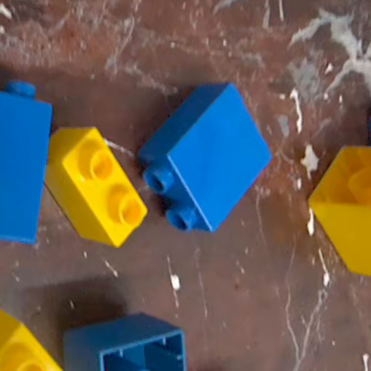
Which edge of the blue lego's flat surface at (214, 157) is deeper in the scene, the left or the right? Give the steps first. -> Normal (right, down, forward): x=0.70, y=0.06, z=-0.72
Result: Right
